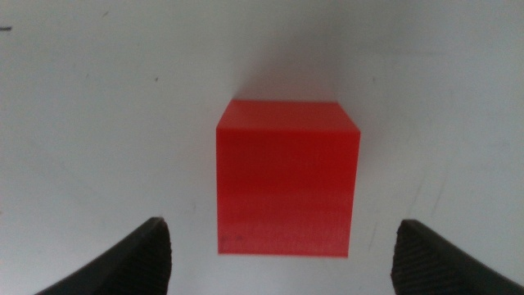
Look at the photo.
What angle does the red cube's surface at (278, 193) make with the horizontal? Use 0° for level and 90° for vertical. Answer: 4 deg
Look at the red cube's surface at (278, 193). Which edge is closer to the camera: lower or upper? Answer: upper
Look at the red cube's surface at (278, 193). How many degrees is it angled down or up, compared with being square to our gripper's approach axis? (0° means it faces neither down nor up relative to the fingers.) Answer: up by 7 deg
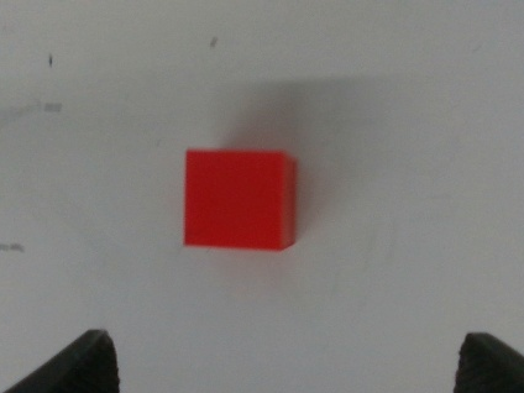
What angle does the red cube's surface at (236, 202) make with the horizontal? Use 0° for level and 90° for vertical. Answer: 2 deg
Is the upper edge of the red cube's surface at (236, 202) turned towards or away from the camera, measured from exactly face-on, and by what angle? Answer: towards by 1 deg
